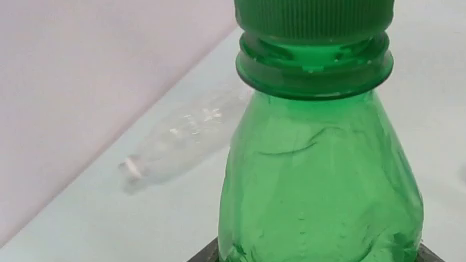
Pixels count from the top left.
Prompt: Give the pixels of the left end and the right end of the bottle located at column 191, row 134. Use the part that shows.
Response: column 129, row 183 and column 250, row 87

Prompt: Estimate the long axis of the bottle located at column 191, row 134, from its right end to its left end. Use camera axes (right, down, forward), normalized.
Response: (-0.78, 0.63, 0.07)

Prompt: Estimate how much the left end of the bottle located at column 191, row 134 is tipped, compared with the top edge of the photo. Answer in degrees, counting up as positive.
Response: -39

